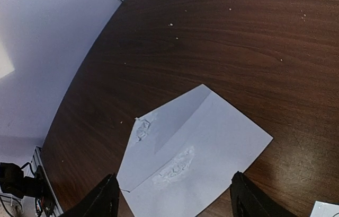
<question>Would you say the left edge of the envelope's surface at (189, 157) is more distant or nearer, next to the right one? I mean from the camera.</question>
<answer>more distant</answer>
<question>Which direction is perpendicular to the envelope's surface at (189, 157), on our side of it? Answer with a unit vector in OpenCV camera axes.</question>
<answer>x=-0.51, y=-0.34, z=-0.79</answer>
